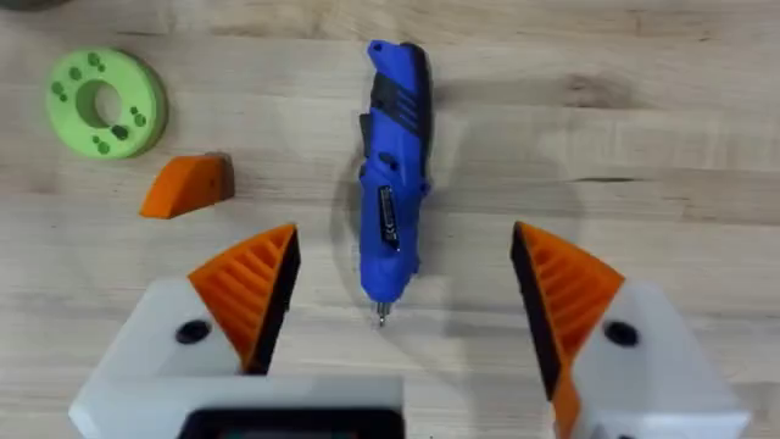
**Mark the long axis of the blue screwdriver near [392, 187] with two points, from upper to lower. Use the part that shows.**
[407, 43] and [377, 325]

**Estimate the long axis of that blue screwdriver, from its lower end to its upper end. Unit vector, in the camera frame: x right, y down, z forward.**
x=0.10, y=-0.99, z=-0.11

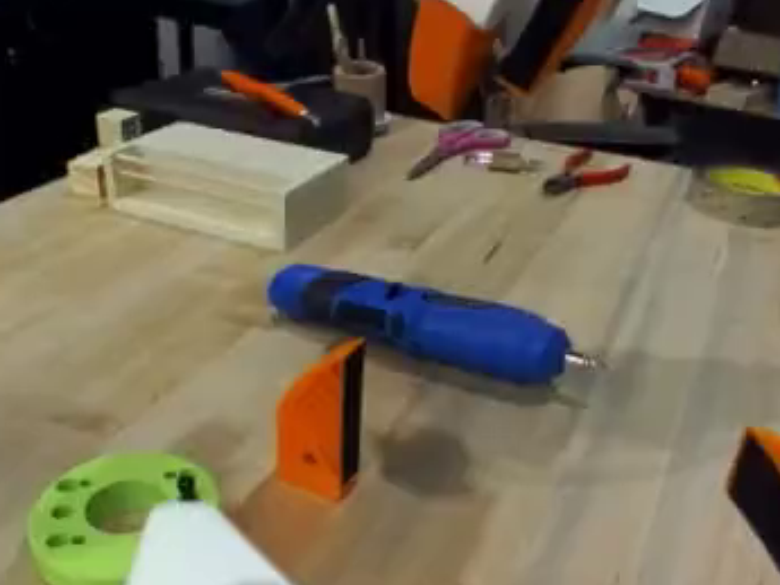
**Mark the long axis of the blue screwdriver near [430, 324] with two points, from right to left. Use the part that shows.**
[594, 369] and [270, 280]

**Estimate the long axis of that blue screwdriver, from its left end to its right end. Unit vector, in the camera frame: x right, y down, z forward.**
x=0.89, y=0.24, z=-0.39

